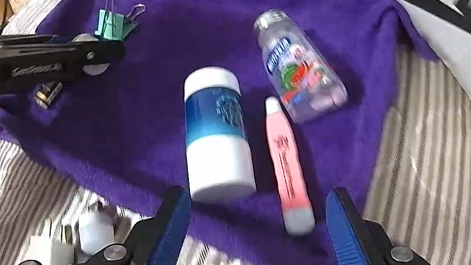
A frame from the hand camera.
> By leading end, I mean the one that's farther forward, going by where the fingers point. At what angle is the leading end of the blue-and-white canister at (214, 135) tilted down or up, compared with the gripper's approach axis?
43° up.
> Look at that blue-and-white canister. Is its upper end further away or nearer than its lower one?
Further away.
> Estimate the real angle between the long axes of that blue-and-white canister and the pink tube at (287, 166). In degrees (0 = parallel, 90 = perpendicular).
4°.
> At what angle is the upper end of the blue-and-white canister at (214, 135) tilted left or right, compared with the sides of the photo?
9° left.
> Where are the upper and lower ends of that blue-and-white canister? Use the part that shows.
(204, 67) and (226, 202)
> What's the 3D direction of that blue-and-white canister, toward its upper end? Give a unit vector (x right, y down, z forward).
(-0.17, -0.86, 0.48)
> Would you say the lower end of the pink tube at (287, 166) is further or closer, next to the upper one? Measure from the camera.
Closer.
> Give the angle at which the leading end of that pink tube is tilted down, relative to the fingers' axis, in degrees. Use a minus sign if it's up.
-41
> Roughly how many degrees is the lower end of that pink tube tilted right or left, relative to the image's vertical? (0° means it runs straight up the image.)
13° right.
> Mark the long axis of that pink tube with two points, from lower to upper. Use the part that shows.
(303, 235) and (271, 96)
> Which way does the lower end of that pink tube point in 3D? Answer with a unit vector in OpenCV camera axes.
(0.12, 0.85, -0.51)
